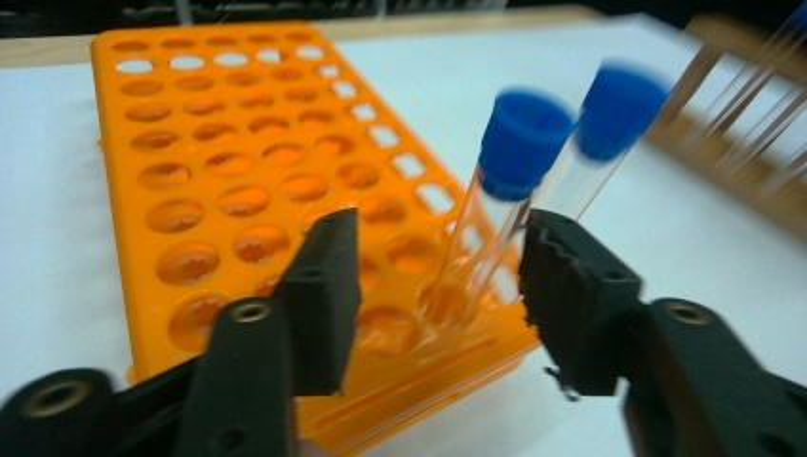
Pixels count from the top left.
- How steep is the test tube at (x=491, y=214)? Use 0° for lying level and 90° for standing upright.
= 86 degrees.
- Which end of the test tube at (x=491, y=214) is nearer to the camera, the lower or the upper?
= The upper end.
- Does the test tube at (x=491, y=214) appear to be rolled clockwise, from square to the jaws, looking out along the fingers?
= Yes.
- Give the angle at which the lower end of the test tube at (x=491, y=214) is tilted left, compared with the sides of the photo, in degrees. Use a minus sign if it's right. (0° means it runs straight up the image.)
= 24
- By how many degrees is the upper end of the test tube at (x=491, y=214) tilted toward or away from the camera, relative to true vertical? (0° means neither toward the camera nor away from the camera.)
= 4 degrees toward the camera.
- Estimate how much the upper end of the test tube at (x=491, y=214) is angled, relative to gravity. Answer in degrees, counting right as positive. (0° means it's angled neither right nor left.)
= 1
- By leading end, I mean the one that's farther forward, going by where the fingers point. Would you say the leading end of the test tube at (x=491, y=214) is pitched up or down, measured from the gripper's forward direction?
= Down.
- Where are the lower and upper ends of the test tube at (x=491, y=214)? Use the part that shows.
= (x=442, y=326) and (x=544, y=95)
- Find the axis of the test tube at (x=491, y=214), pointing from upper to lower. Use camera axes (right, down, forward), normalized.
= [-0.14, 0.64, 0.75]
